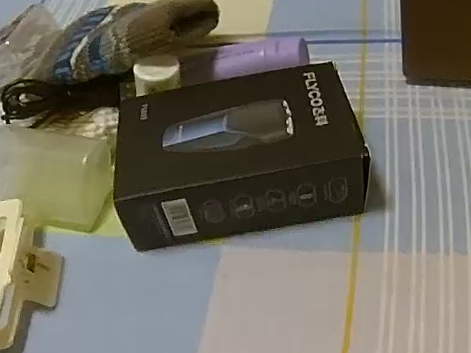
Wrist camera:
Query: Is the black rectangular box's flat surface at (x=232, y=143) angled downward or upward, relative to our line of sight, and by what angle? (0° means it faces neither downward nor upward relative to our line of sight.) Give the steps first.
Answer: Normal (right, down, forward): [-0.18, -0.64, -0.75]
Result: up by 43 degrees
